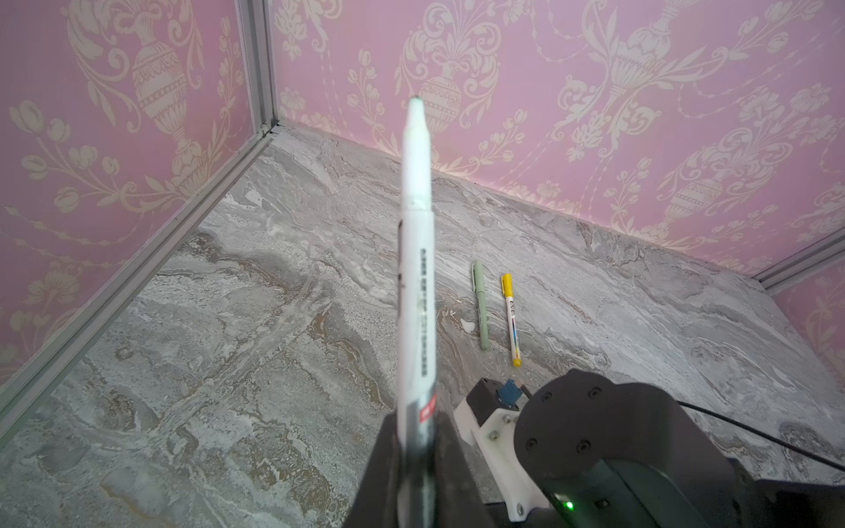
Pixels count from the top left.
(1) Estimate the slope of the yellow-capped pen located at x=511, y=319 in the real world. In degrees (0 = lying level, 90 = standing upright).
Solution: 1°.
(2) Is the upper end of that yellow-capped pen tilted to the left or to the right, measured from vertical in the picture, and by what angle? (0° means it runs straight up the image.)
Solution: 7° left.
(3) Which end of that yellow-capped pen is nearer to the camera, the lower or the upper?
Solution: Lower.
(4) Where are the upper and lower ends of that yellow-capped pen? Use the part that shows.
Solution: x=506, y=273 and x=517, y=367
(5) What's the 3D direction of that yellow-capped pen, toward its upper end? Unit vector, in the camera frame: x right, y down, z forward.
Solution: (0.09, -0.73, 0.67)
